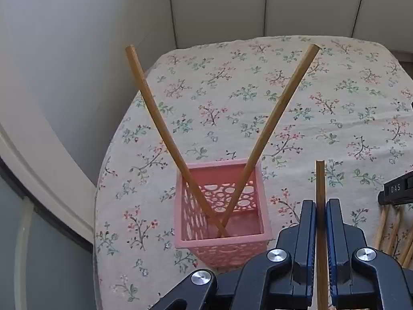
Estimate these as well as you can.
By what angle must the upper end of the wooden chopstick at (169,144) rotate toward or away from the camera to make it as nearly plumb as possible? Turn it toward the camera by 34 degrees
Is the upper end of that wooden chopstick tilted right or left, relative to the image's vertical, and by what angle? Left by 27 degrees
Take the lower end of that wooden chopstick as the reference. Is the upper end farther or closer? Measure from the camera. Closer
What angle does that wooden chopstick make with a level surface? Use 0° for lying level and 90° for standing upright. 55 degrees
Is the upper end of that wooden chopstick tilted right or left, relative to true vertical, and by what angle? Left by 6 degrees
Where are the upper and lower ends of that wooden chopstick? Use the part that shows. (129,45) and (226,236)
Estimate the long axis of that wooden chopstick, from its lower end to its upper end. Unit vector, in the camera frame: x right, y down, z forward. [-0.45, -0.84, -0.30]
